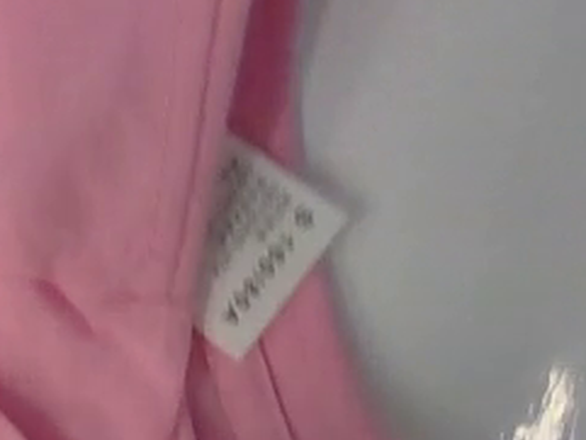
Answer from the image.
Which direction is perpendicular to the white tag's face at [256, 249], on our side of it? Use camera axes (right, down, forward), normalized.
x=-0.11, y=0.07, z=-0.99
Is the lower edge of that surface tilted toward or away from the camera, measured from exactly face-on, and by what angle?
6 deg away.
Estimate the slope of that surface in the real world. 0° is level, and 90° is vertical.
3 deg.
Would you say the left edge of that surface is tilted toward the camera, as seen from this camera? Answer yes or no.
No.
